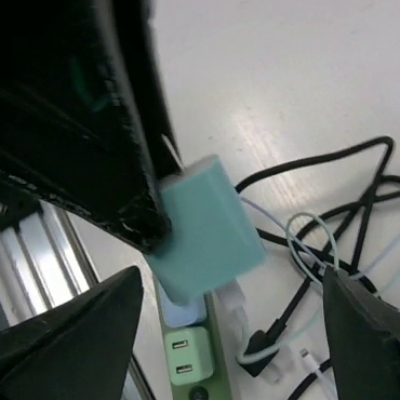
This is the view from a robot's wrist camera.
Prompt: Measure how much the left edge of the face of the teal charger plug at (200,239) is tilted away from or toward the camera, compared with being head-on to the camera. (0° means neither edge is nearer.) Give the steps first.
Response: Normal (right, down, forward): (-0.02, 0.16, -0.99)
Result: 1° away

